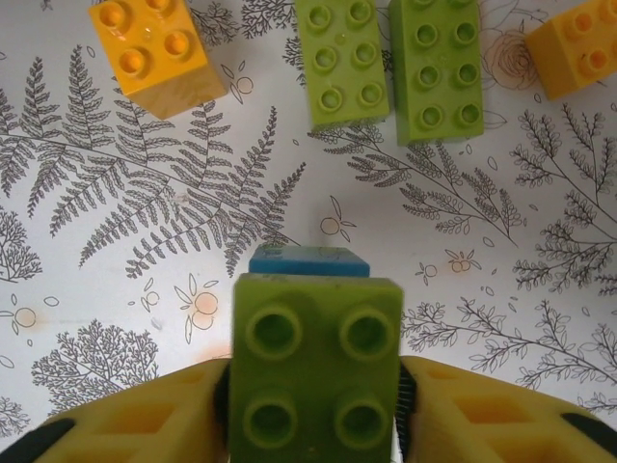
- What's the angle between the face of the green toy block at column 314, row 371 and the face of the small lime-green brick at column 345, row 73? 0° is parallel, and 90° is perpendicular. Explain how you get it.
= Normal (right, down, forward): (0.02, 0.02, -1.00)
Other normal: (0.03, 0.07, -1.00)
Result: 3°
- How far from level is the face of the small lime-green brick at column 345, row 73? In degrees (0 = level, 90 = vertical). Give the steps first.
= Normal (right, down, forward): (0.03, 0.07, -1.00)
Up: (0.04, 0.07, -1.00)
Result: 1°
